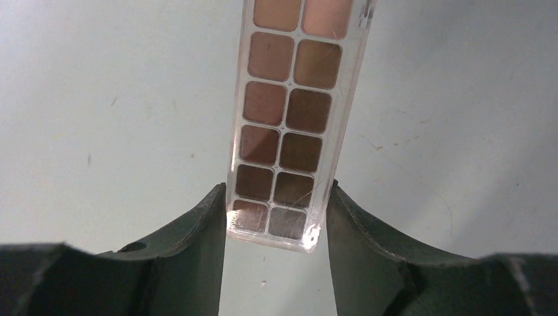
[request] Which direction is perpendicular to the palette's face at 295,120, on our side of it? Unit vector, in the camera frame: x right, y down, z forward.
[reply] (-0.12, 0.30, -0.95)
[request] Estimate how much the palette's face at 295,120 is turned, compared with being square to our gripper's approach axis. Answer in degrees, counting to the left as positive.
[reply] 8
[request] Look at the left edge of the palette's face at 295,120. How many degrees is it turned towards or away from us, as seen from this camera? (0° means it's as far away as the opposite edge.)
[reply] 4° away.
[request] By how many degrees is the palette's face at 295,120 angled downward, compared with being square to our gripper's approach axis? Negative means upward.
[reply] -33
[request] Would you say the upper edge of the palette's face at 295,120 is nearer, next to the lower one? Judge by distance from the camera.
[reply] Yes.
